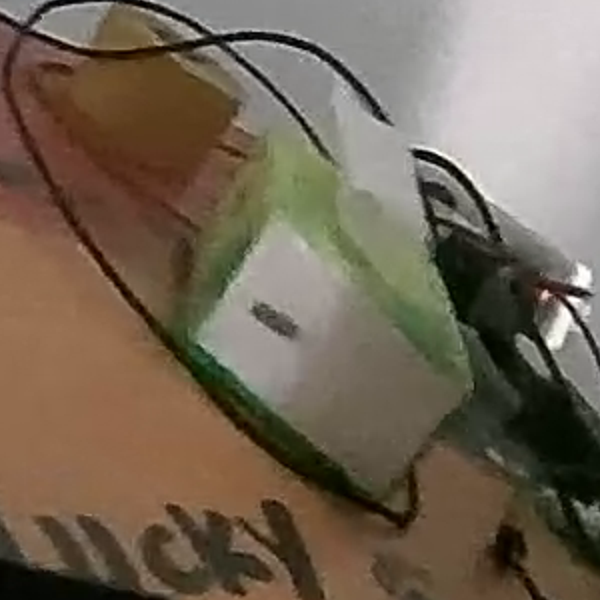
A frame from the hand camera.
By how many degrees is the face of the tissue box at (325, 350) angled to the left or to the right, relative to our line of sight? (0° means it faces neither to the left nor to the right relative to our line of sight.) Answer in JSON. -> {"direction": "none", "degrees": 0}
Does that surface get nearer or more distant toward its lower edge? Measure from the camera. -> More distant
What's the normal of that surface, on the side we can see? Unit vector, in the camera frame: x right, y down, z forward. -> [-0.01, 0.33, -0.94]
